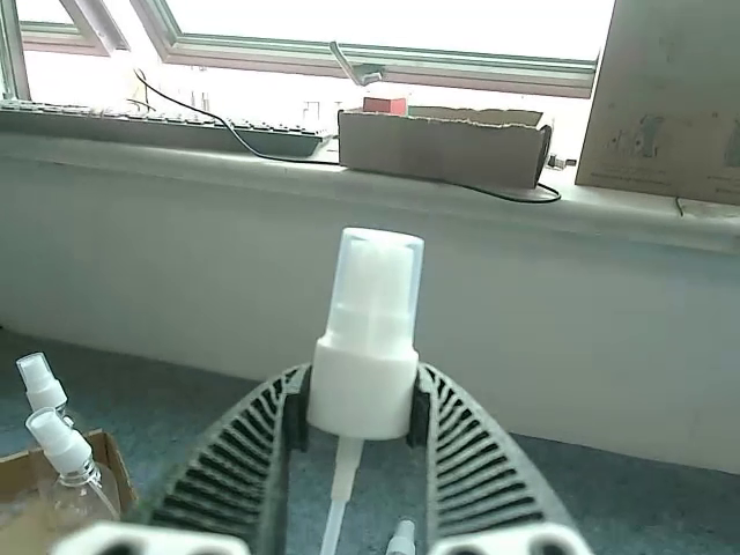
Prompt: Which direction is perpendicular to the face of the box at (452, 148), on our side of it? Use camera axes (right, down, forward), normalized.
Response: x=-0.40, y=0.47, z=-0.79

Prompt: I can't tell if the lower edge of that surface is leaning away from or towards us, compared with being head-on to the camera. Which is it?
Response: Away from us

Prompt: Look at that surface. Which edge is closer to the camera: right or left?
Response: The right edge

